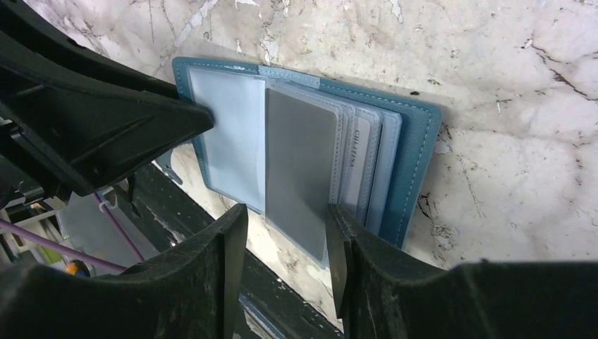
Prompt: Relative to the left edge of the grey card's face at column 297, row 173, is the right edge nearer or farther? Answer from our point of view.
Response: nearer

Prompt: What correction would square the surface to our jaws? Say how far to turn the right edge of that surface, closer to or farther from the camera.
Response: turn it farther from the camera by 46 degrees

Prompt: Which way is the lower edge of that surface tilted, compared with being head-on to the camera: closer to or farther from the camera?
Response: farther

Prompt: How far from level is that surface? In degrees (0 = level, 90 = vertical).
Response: 8 degrees

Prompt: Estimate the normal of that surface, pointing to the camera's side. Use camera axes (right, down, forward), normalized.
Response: [-0.71, 0.33, -0.62]

